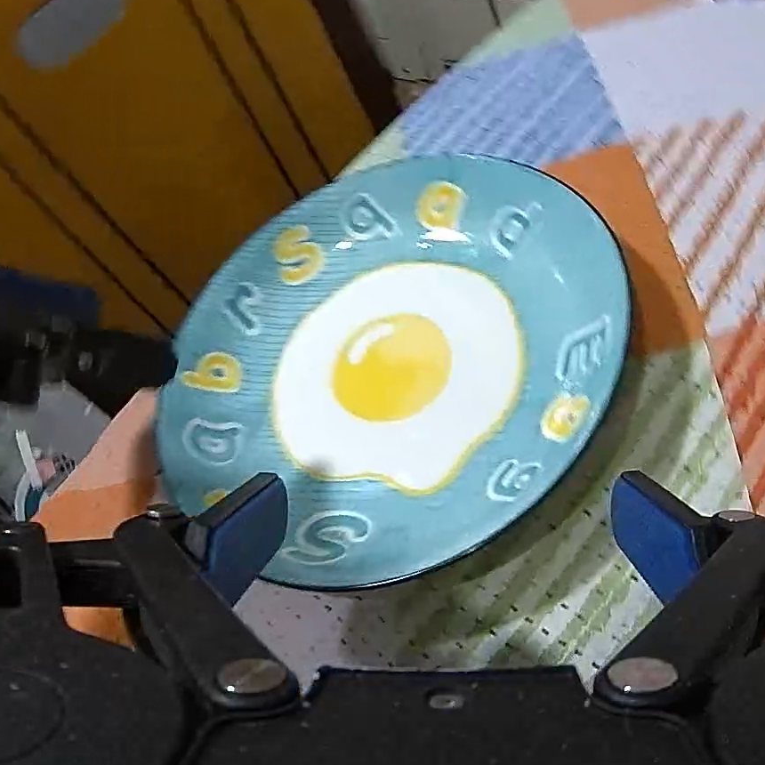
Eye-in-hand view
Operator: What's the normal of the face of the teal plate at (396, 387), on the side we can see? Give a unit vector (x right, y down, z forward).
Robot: (-0.40, -0.52, -0.75)
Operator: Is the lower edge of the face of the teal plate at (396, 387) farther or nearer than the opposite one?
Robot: Nearer.
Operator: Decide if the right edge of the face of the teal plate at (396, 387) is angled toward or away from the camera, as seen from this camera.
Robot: Toward.
